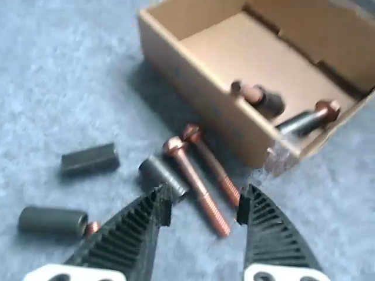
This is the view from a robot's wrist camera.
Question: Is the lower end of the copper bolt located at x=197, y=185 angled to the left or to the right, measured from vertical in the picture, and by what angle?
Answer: 30 degrees to the right

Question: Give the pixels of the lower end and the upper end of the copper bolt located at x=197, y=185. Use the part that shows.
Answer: x=226, y=236 and x=170, y=138

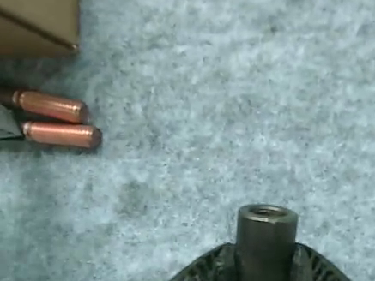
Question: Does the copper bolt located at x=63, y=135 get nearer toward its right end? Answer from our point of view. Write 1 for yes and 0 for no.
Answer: 1

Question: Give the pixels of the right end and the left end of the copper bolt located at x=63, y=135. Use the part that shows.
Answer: x=101, y=138 and x=22, y=131

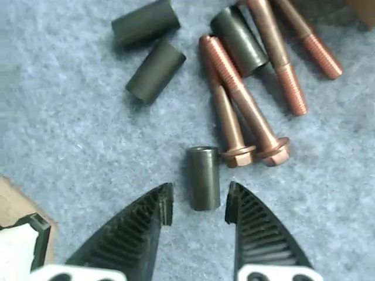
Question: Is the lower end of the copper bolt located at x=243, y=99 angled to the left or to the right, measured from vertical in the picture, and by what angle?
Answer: 30 degrees to the right

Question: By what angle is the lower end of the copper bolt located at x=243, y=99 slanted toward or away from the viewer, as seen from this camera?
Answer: 3 degrees away from the viewer

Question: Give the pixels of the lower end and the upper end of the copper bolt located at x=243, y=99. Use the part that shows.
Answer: x=280, y=163 and x=206, y=33

